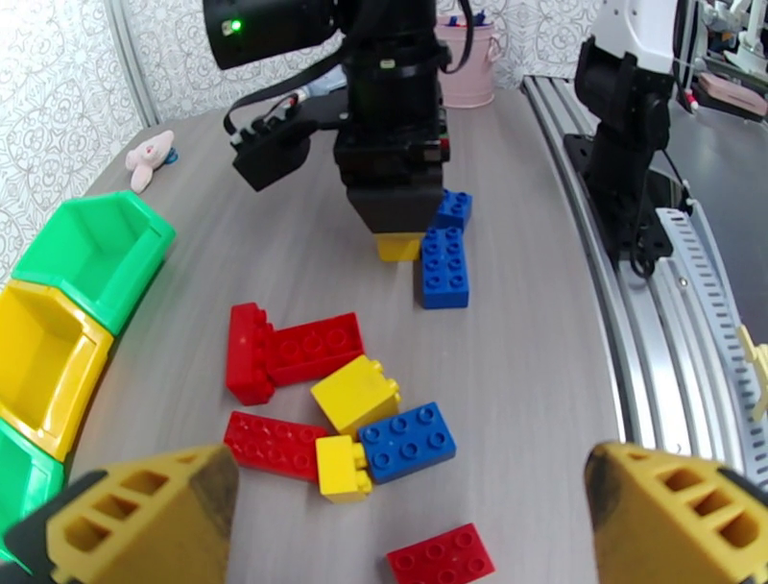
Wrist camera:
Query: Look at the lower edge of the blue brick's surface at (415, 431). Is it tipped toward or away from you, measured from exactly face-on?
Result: toward
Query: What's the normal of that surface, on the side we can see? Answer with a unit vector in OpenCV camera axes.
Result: [-0.07, -0.59, -0.81]
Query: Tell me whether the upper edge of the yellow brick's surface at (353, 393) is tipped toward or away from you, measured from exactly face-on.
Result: away
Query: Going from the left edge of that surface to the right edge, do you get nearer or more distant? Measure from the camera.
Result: nearer
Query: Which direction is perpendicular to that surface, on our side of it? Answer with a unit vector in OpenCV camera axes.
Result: [-0.11, -0.60, -0.79]
